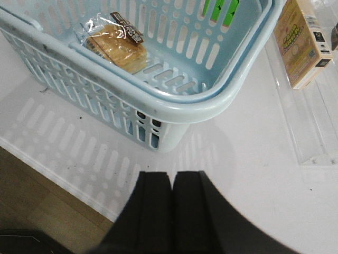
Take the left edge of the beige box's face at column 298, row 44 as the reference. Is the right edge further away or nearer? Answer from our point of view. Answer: Nearer
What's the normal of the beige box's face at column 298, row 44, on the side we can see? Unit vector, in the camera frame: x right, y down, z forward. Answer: [-0.99, -0.01, -0.14]
